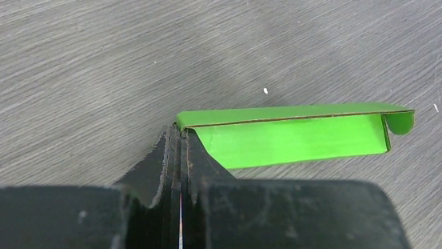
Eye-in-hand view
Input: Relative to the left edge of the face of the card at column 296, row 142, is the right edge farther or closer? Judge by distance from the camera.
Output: farther
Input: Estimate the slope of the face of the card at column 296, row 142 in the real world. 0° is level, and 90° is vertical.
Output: 16 degrees
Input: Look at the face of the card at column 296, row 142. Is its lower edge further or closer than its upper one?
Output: further
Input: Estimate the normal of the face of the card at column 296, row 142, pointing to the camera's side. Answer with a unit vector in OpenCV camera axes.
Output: x=0.34, y=0.08, z=-0.94
